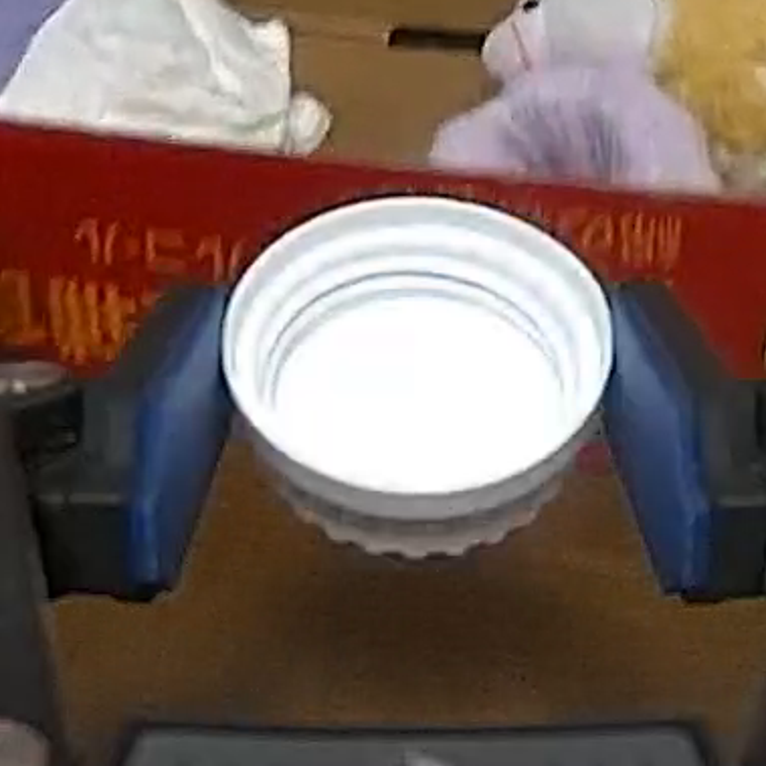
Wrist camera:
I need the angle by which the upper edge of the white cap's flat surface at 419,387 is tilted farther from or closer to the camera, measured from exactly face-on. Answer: 31 deg farther from the camera
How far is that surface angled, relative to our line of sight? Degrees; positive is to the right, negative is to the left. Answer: 1
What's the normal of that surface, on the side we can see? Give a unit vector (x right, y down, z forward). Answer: [0.00, -0.52, -0.85]
